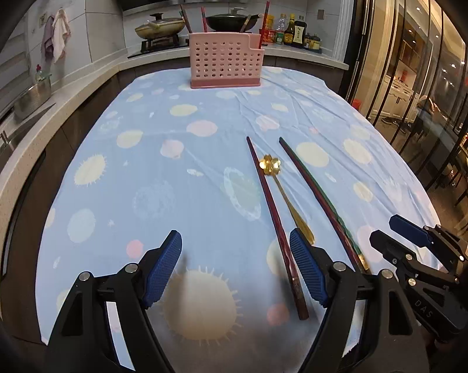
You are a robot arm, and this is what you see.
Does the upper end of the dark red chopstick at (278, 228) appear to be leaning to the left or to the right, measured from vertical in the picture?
Left
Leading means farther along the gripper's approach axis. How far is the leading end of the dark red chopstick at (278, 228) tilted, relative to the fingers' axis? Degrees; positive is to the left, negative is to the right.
11
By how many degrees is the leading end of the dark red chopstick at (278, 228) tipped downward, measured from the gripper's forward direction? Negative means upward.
-35
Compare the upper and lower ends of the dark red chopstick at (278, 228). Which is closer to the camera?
Lower
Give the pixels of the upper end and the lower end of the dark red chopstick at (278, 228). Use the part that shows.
(247, 136) and (304, 320)
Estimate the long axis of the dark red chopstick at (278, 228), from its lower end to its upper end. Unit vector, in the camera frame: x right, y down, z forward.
[-0.16, -0.77, 0.62]
